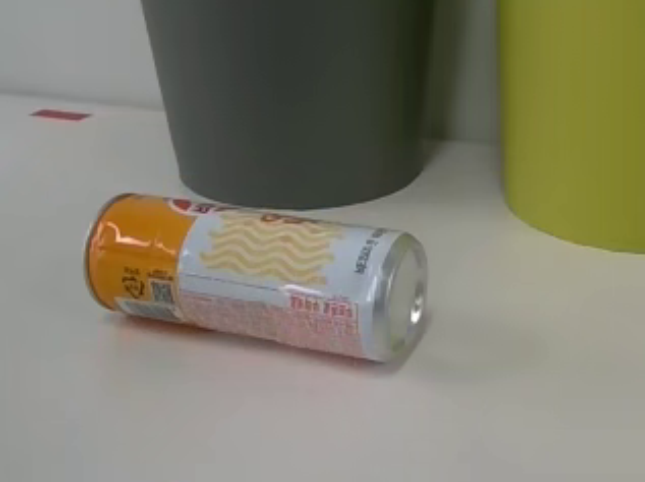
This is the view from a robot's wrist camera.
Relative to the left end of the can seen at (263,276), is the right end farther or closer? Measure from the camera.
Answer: closer
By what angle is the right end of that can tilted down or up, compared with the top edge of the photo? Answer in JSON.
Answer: {"direction": "down", "degrees": 13}
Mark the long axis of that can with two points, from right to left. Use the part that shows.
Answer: (423,312) and (87,237)
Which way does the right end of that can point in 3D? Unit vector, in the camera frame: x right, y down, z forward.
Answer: (0.89, 0.18, -0.42)
